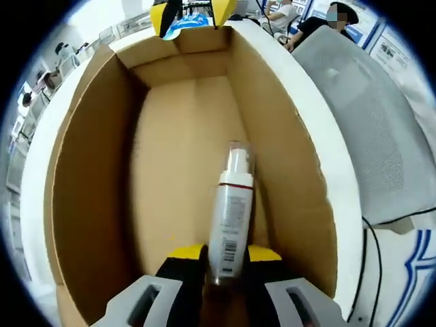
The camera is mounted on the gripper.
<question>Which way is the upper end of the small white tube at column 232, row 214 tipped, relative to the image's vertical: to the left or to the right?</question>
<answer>To the right</answer>
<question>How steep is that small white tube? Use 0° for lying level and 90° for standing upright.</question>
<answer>4°</answer>
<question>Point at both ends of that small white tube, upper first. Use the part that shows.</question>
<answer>column 241, row 142 and column 220, row 285</answer>
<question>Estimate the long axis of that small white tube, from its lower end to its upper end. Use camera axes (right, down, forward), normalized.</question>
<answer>x=0.17, y=-0.89, z=0.42</answer>
